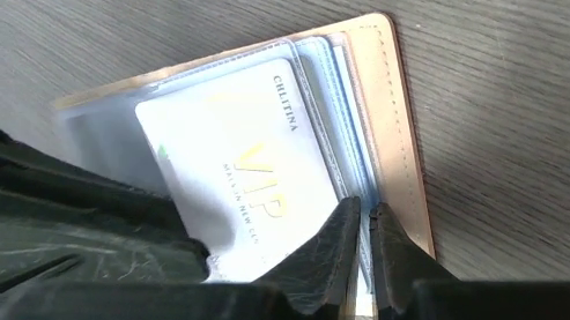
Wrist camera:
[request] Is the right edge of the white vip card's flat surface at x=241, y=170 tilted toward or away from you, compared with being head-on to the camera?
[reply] Toward me.
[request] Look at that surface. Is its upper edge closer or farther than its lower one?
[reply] Closer.
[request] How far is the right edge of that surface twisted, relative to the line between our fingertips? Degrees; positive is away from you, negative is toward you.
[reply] -5
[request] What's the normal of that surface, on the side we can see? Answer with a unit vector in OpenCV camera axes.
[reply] [-0.27, 0.29, -0.92]
